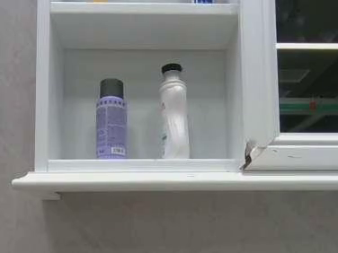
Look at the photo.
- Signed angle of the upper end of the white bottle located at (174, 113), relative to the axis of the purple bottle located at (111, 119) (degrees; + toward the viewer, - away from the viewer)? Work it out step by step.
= Ends: upper (170, 63); lower (177, 159)
Axis, lower to upper (right, down, forward): (-0.08, -0.93, 0.36)
Other ends: upper (111, 78); lower (110, 158)
Other axis, lower to upper: (-0.01, -0.93, 0.37)
Result: 1
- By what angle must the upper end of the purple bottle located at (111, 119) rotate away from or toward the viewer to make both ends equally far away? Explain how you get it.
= Ends: upper (111, 78); lower (110, 158)
Axis, lower to upper (right, down, forward): (-0.01, -0.93, 0.37)
Result: turn it toward the viewer by 23 degrees
